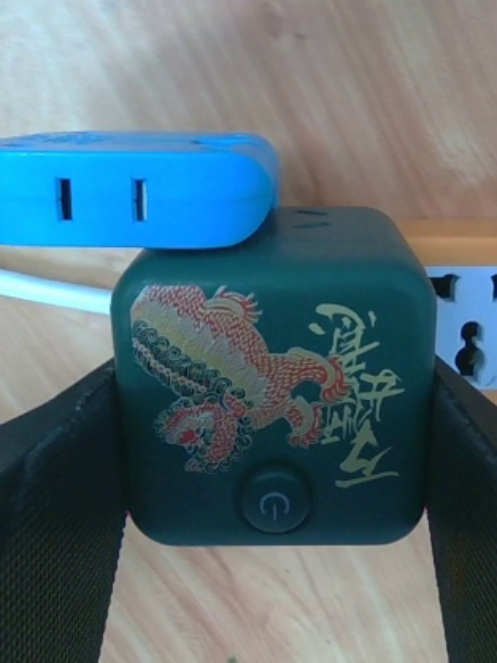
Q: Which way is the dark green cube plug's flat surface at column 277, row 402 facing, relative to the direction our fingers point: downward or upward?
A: up
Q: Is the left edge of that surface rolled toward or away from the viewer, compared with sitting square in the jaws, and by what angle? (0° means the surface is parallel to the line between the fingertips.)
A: away by 1°
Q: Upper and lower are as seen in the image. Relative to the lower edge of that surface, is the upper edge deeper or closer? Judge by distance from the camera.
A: closer
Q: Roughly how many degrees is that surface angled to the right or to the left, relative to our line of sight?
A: left by 4°
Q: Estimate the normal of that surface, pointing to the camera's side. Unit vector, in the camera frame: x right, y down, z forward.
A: x=-0.10, y=0.21, z=-0.97
